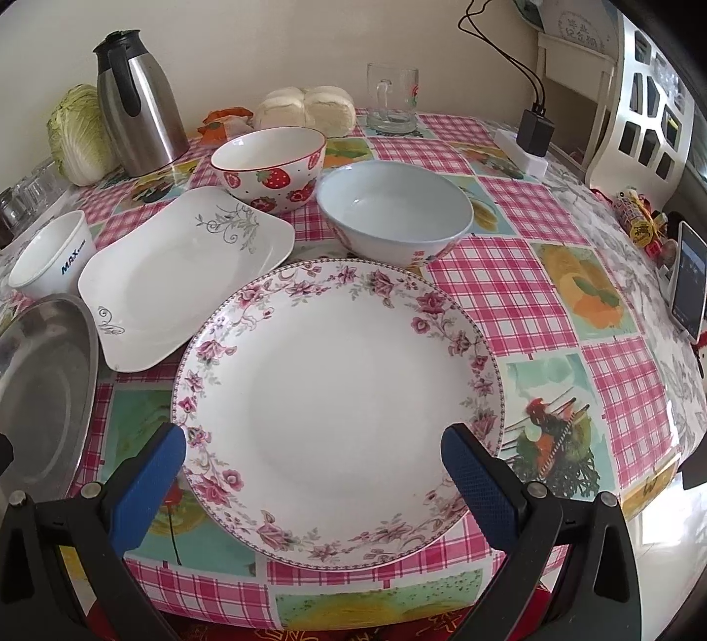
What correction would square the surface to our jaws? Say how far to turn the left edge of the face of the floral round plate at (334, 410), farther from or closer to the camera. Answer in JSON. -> {"turn": "closer", "degrees": 6}
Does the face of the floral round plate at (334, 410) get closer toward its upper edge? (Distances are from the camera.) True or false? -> False.
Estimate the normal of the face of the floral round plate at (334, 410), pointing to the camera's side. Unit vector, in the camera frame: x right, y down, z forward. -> [0.02, -0.57, -0.82]
